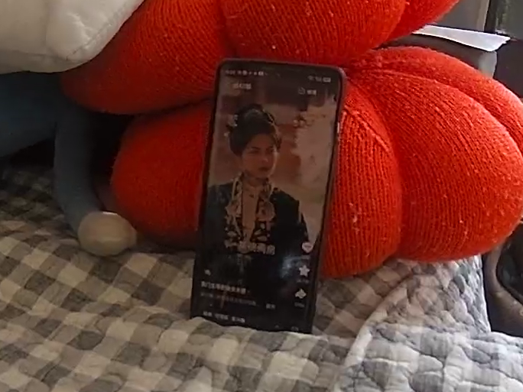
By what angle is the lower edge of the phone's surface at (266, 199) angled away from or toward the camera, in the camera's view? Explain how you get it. Normal (right, down, forward): (-0.26, 0.02, -0.96)
Result: 1° away.
